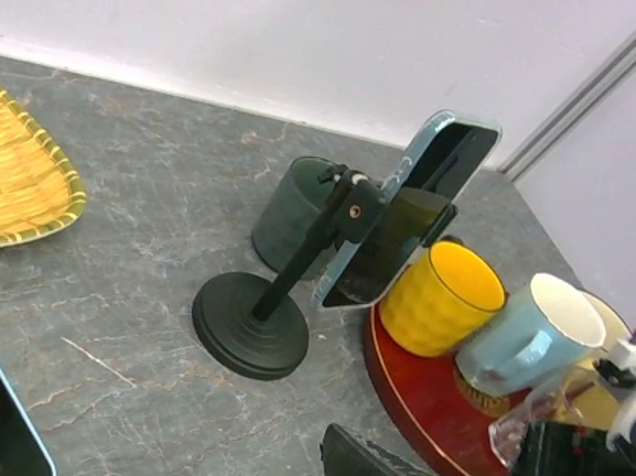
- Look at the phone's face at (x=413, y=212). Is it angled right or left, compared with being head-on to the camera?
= Right.
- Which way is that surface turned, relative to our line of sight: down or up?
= Down.
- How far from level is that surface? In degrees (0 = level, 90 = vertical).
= 79 degrees.
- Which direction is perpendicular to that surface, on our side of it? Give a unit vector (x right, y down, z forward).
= [0.59, 0.61, -0.53]
